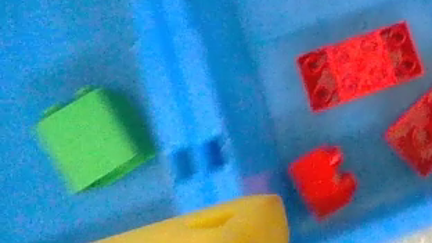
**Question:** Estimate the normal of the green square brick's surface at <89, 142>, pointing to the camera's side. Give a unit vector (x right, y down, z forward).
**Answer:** [-0.22, -0.03, -0.98]

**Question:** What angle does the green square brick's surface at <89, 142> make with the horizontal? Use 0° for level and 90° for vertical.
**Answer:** 1 degree

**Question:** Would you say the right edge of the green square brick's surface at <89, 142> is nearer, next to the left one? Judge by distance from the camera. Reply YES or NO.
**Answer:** YES

